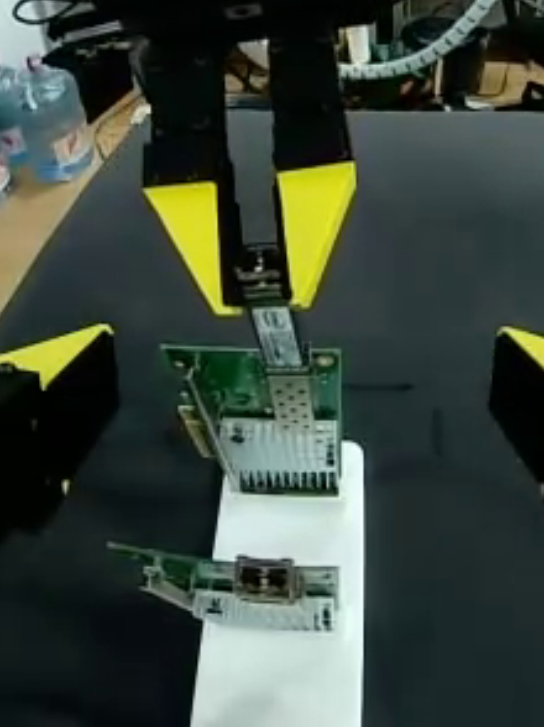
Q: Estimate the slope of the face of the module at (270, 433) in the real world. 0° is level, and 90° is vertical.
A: 87°
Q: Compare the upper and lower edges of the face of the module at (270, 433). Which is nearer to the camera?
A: Upper
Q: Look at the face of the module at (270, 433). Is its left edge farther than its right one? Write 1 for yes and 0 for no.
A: 1
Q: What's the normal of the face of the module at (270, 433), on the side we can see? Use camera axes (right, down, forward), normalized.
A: [-0.07, 0.80, -0.59]
